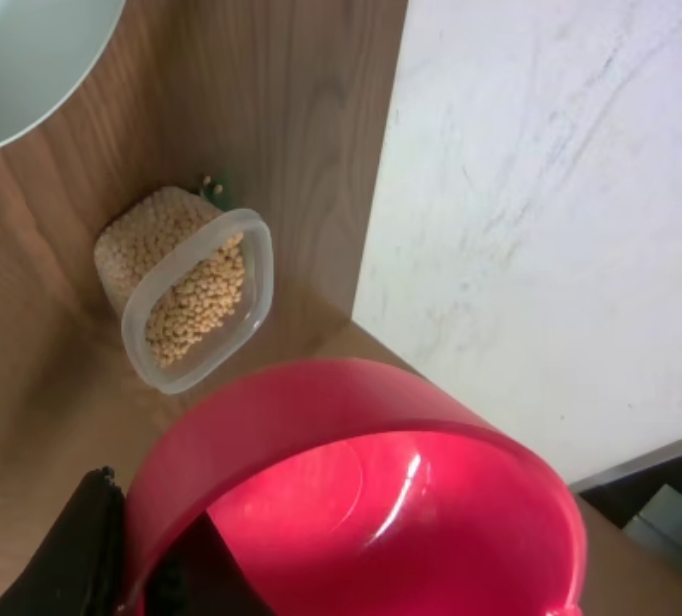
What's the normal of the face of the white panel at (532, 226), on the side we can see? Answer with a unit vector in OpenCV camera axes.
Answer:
(-0.67, 0.65, -0.36)
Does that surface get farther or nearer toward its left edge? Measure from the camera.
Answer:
Farther.
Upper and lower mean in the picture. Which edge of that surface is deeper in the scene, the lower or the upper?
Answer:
The lower edge.
